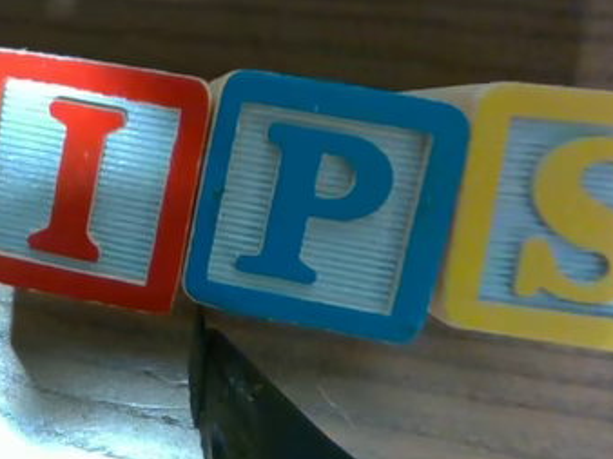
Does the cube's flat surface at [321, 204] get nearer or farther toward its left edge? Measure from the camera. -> Nearer
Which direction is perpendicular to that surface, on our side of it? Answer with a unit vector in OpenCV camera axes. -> x=0.23, y=0.17, z=-0.96
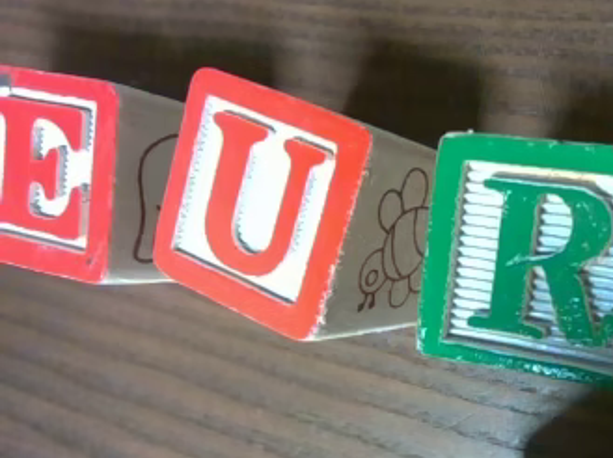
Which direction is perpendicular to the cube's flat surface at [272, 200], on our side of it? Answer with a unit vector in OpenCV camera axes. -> x=-0.63, y=-0.06, z=-0.77
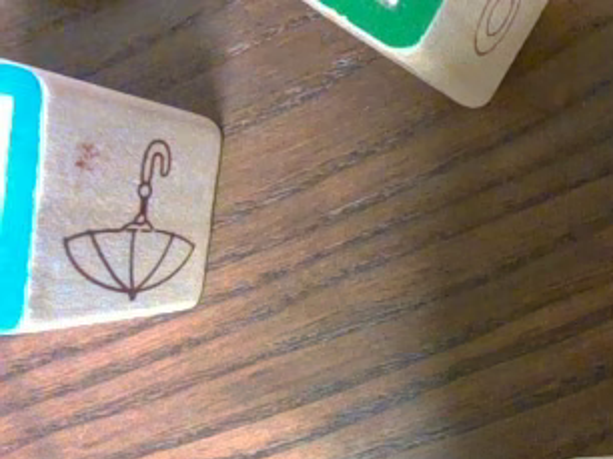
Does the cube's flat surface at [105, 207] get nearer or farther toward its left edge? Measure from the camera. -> Nearer
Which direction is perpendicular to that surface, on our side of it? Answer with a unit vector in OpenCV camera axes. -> x=0.87, y=0.20, z=-0.45
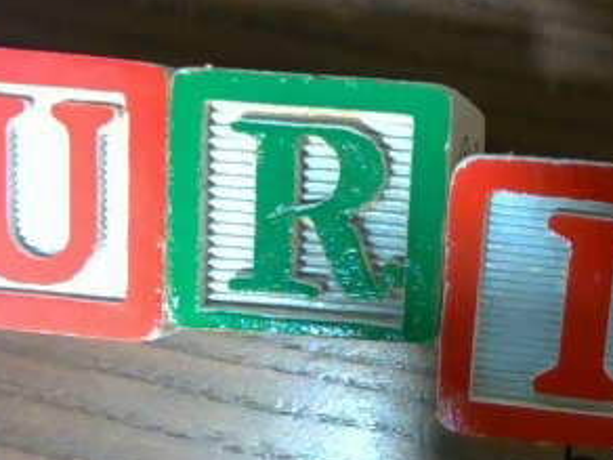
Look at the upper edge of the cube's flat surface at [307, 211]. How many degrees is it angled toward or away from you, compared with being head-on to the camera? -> Toward me by 3°
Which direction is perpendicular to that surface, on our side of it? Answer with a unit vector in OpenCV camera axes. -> x=-0.34, y=0.08, z=-0.94
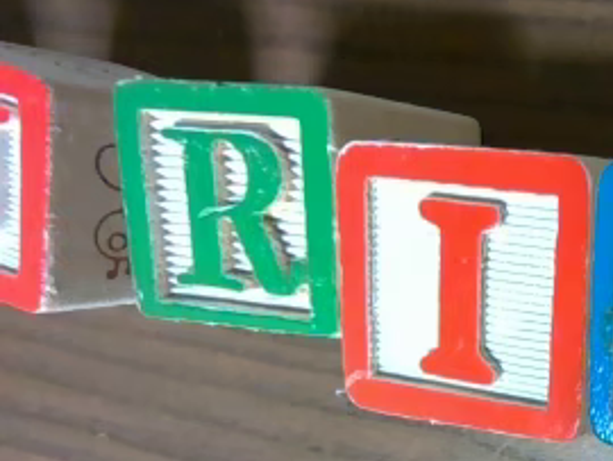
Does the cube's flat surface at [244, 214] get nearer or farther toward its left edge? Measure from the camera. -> Farther
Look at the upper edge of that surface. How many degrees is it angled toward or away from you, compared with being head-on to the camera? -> Toward me by 4°
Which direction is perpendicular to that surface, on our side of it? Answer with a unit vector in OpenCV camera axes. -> x=-0.67, y=0.06, z=-0.74
